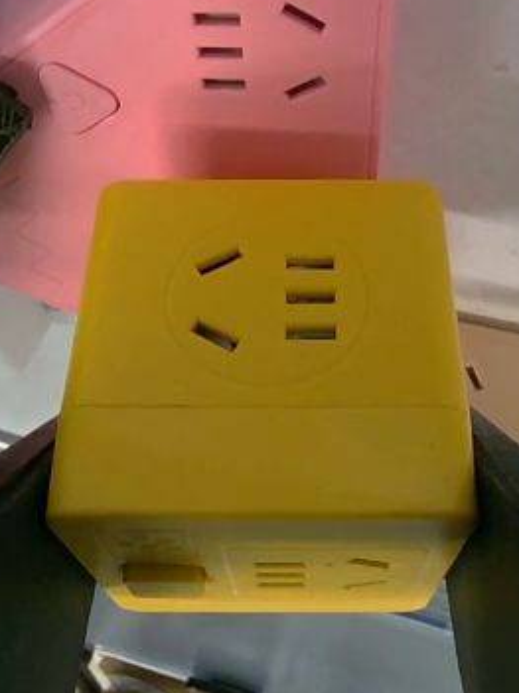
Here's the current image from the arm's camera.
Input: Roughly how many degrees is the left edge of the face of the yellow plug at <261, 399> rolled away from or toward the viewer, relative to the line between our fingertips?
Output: toward the viewer by 1 deg
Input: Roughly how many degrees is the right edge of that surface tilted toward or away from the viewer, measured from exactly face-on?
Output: toward the viewer by 2 deg
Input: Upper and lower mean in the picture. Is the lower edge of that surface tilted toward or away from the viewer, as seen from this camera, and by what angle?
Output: toward the viewer by 25 deg
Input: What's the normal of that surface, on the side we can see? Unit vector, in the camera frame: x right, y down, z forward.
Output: x=-0.03, y=-0.48, z=-0.88
